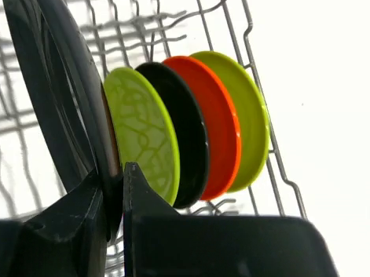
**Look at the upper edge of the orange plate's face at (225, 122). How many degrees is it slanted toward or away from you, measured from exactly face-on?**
Toward me by 13°.

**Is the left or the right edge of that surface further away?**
The left edge.

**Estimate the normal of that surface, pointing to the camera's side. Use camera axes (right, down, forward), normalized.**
[-0.76, 0.19, -0.62]

